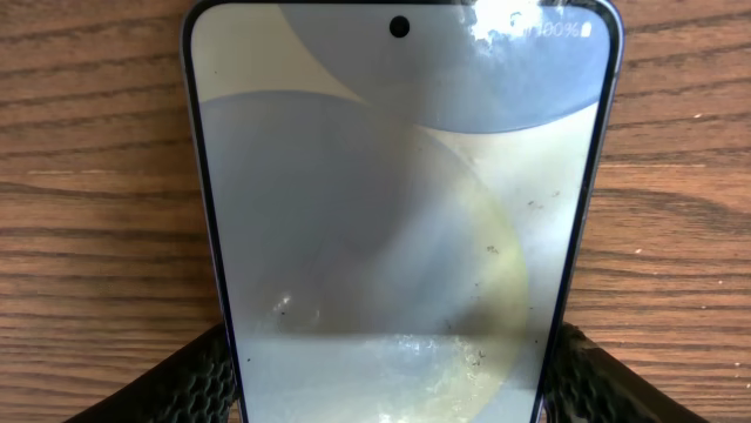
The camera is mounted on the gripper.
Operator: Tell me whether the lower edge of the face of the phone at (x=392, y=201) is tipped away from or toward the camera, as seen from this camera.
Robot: Away
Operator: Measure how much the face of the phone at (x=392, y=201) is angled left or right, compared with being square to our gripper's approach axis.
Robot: 2° left
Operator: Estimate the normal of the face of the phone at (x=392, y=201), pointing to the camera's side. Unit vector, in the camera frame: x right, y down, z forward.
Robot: [-0.03, 0.38, -0.93]
